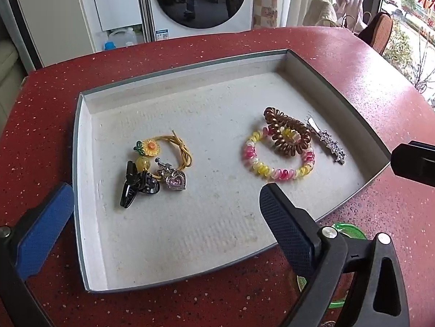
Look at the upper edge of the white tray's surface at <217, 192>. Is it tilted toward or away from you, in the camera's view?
away
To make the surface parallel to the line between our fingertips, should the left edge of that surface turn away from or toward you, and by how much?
turn it 7 deg toward me
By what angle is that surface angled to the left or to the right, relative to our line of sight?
5 deg right
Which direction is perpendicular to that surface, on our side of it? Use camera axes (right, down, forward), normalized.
[0.07, -0.54, -0.84]
